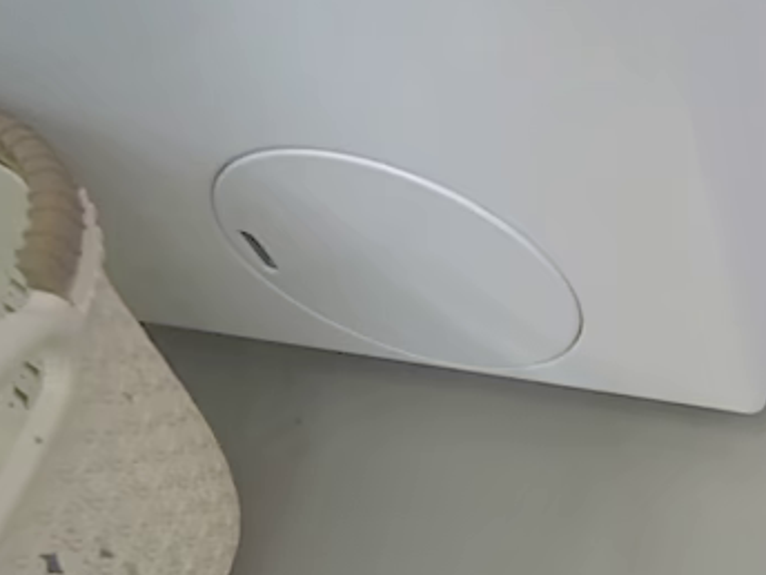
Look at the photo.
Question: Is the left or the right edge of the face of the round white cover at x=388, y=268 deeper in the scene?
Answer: Left.

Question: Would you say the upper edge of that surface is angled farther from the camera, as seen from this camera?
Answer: Nope.

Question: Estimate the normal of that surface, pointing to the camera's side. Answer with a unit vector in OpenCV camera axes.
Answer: x=-0.37, y=0.80, z=-0.48

